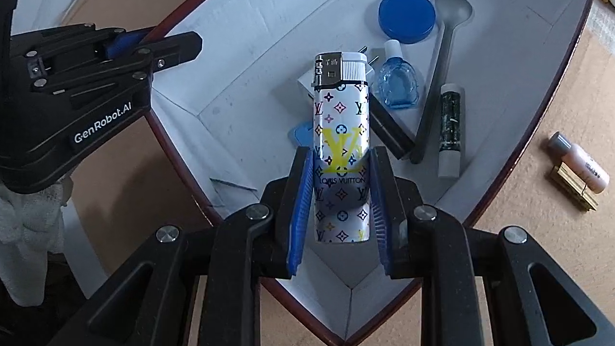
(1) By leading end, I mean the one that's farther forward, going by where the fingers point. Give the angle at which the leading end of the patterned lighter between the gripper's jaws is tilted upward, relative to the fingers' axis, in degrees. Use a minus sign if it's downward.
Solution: 60
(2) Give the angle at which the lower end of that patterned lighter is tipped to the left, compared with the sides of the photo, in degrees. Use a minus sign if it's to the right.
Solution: -1
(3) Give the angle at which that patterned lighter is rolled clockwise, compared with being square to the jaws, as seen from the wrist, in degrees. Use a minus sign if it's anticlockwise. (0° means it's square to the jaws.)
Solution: -1
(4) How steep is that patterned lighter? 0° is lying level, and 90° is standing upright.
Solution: 10°
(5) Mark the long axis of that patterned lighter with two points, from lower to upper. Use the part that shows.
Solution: (342, 242) and (340, 52)
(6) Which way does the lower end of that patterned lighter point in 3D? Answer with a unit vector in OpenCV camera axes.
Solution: (0.00, 1.00, 0.05)
